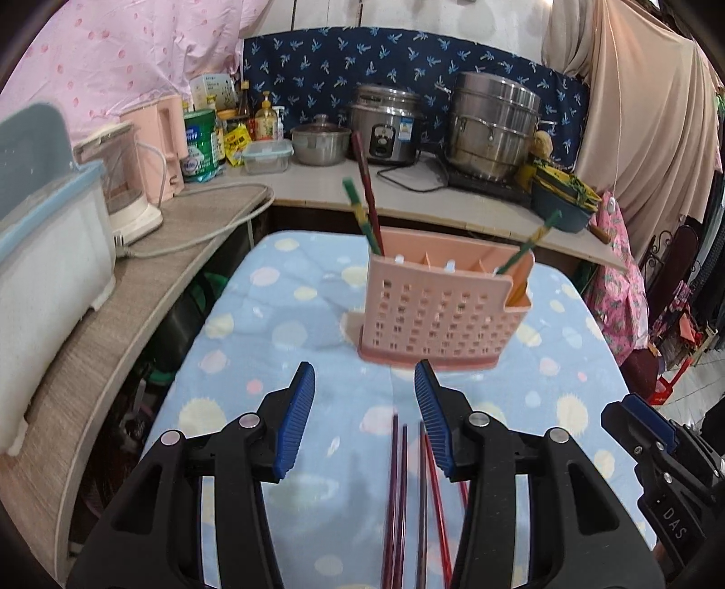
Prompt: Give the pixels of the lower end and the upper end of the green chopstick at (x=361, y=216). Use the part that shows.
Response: (x=378, y=255) and (x=345, y=178)

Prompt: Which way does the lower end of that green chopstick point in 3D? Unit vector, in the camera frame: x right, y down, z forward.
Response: [0.34, 0.65, 0.69]

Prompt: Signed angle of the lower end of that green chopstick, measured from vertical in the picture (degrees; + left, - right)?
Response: -23

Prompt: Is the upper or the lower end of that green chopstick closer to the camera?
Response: Upper.

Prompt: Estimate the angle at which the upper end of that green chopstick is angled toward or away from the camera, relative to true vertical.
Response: Toward by 6 deg.

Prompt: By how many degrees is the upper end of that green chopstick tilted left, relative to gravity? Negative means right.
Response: 24

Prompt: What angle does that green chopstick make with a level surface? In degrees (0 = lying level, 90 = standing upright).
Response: 66 deg.

